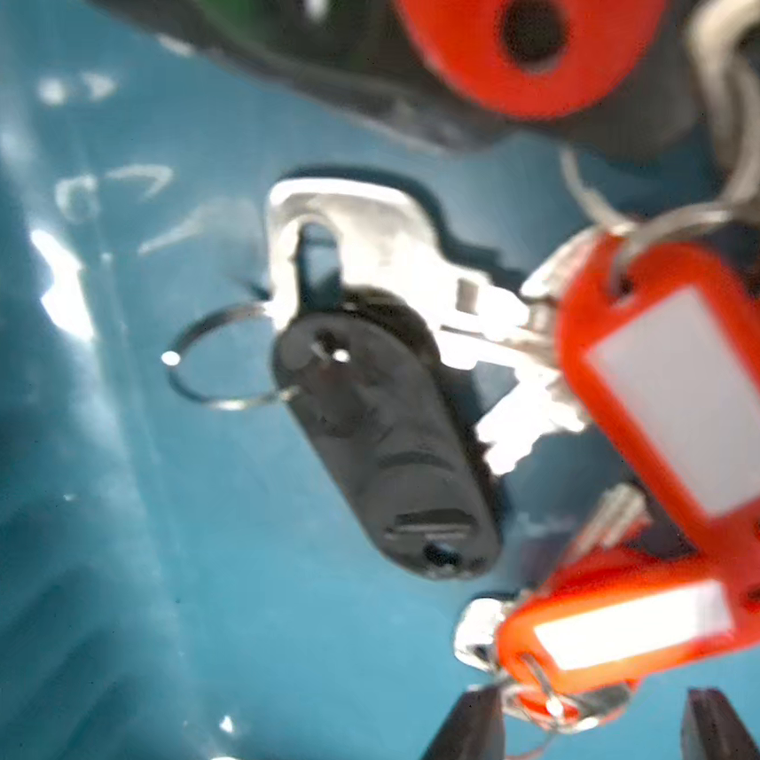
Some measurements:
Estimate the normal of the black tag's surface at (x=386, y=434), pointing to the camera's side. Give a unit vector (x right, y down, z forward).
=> x=-0.37, y=0.53, z=-0.76
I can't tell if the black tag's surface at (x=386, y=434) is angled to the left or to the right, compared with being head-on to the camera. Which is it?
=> left
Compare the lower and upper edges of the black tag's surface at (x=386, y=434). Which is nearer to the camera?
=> upper
